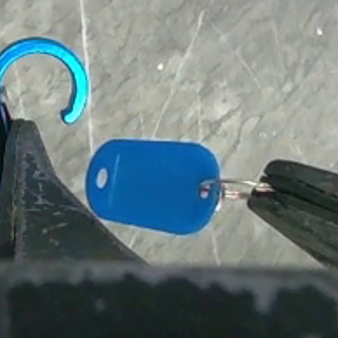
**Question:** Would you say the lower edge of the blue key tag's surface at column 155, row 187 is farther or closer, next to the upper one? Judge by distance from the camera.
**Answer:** Farther

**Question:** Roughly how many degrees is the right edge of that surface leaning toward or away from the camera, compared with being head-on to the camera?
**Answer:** 34 deg toward

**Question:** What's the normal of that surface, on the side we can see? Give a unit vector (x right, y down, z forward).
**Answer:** [-0.55, 0.10, -0.83]

